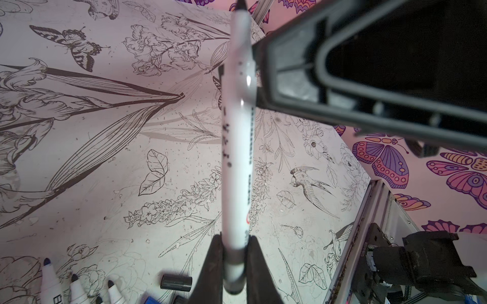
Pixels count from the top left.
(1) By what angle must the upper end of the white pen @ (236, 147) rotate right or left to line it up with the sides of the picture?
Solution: Turn it left by 1 degree.
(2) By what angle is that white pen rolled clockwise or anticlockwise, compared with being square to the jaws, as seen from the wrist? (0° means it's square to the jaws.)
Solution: Clockwise by 1 degree.
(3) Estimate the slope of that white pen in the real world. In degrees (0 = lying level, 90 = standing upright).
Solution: 39 degrees.
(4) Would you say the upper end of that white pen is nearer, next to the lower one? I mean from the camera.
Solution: Yes.
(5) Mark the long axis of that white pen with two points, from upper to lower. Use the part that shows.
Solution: (239, 0) and (233, 294)
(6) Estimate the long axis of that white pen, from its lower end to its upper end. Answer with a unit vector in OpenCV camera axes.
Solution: [0.03, -0.96, -0.27]
